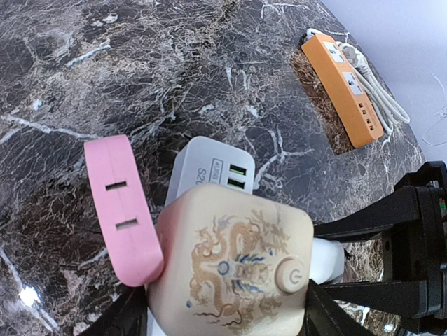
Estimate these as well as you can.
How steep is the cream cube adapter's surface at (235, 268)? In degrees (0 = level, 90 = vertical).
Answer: 3°
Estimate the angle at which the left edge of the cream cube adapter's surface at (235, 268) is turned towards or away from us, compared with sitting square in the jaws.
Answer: 23° towards
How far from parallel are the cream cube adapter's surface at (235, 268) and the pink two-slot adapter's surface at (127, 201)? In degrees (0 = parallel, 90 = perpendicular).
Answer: 3°
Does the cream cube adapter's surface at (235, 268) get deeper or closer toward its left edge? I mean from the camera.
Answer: closer
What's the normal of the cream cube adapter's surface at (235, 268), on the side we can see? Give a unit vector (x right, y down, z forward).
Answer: [0.39, -0.31, -0.87]
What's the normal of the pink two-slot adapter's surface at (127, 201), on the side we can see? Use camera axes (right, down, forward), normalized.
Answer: [0.37, -0.35, -0.86]
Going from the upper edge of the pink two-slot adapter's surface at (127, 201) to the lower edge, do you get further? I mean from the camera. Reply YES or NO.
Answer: NO
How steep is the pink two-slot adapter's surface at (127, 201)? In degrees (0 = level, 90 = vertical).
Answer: 6°
